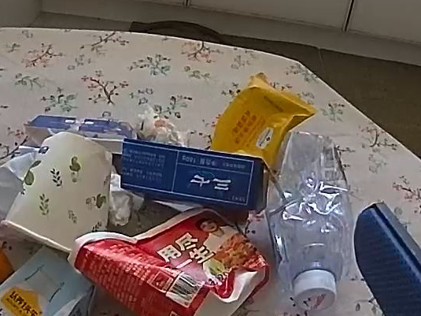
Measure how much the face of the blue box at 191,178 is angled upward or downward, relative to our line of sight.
Down by 3 degrees.
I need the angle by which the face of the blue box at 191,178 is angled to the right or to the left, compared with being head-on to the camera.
Left by 12 degrees.
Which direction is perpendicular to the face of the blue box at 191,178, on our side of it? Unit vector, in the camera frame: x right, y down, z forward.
x=-0.17, y=0.01, z=-0.99
